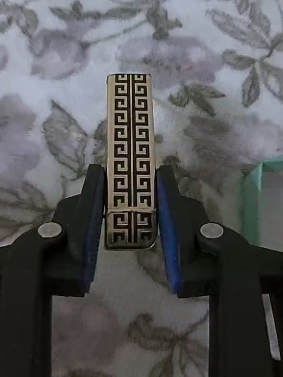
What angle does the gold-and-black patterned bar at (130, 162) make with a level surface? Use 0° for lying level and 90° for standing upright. 0°.
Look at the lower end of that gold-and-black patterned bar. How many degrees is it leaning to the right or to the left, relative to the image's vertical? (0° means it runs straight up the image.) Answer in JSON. {"direction": "right", "degrees": 1}
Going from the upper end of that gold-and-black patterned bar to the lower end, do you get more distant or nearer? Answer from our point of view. Nearer.
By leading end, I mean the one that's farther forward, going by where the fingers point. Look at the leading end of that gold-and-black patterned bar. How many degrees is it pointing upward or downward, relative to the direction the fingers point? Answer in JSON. {"direction": "up", "degrees": 40}
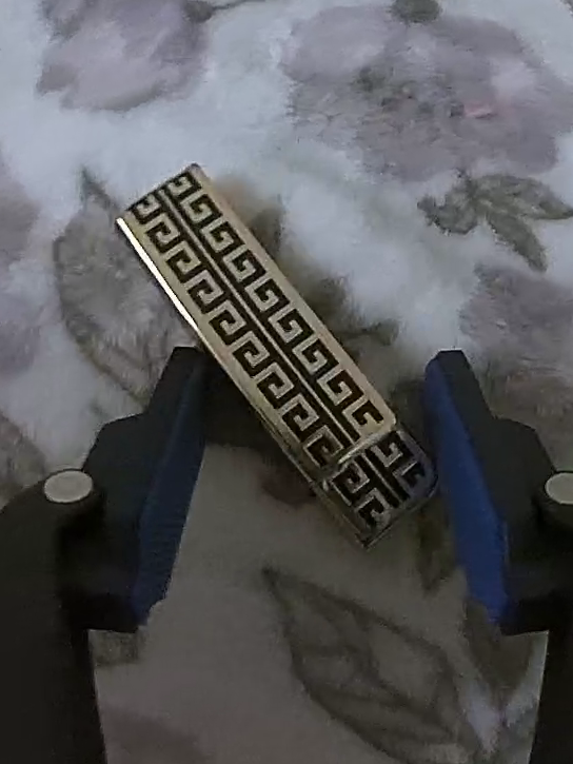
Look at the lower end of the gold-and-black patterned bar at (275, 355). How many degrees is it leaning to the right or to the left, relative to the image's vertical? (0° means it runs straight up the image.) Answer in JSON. {"direction": "right", "degrees": 38}
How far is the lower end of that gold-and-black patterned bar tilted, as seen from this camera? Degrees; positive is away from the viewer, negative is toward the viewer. -7
